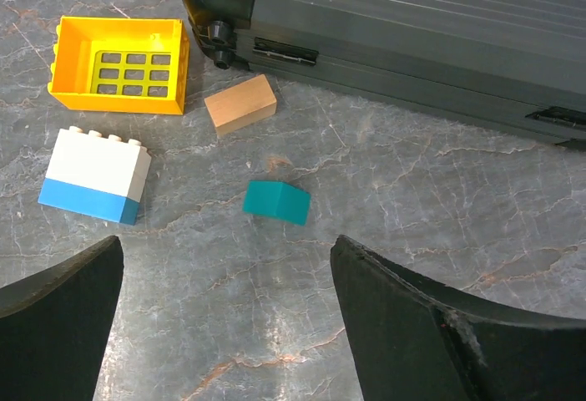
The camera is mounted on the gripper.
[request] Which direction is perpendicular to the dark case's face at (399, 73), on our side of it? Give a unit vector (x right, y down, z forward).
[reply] (-0.24, 0.97, -0.07)
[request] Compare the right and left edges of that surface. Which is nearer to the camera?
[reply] the right edge
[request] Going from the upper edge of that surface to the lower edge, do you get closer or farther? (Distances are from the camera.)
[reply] farther
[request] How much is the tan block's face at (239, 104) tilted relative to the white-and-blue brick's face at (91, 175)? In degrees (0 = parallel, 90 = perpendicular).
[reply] 3 degrees
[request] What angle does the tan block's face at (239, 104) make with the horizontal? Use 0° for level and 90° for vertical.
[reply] 3 degrees
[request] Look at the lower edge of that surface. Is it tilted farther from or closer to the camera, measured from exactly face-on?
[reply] closer to the camera
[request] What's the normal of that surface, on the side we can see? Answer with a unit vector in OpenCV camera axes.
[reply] (0.09, -0.09, -0.99)
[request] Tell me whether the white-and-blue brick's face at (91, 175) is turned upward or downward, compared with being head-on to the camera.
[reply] upward
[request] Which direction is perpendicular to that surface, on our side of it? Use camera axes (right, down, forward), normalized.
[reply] (0.11, -0.14, -0.98)
